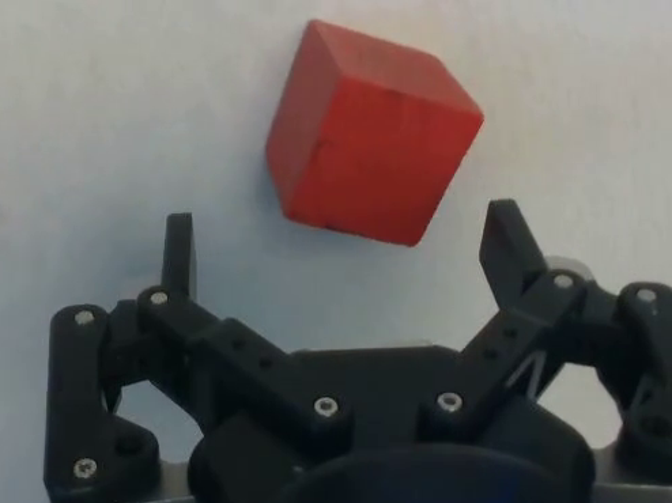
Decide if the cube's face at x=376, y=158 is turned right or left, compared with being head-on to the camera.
right
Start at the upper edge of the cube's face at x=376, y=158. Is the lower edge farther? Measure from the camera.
yes
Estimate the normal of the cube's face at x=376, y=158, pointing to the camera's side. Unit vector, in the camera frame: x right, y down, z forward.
[0.21, 0.53, -0.82]
